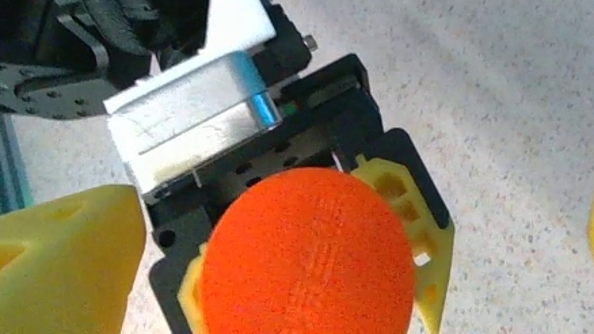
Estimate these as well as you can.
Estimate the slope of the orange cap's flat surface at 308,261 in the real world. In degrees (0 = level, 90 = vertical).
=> 21 degrees.
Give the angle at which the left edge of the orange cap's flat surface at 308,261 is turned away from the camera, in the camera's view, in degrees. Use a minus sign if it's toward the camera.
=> 4
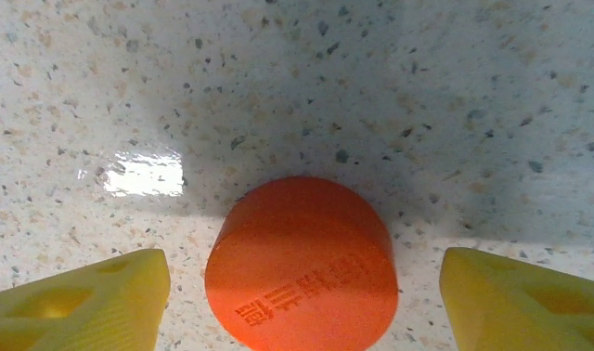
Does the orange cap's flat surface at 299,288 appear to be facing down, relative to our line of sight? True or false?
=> True.
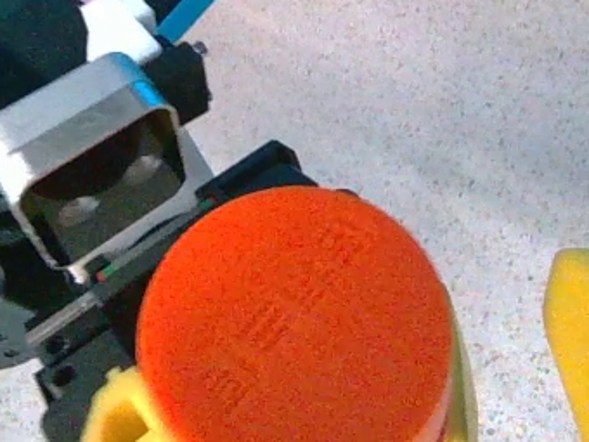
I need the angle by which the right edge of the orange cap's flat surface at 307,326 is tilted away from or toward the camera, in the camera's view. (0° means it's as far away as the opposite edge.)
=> Toward the camera by 1 degree.
